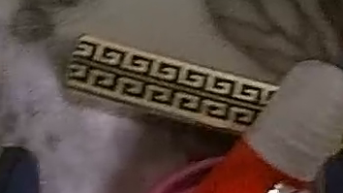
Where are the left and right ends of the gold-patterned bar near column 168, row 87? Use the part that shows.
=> column 66, row 59 and column 271, row 114
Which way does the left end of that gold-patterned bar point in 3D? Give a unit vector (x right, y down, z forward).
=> [-0.96, -0.26, -0.09]
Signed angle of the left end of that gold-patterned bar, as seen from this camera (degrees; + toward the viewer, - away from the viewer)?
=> 5
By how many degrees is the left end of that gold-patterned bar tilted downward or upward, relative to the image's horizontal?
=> up by 15 degrees
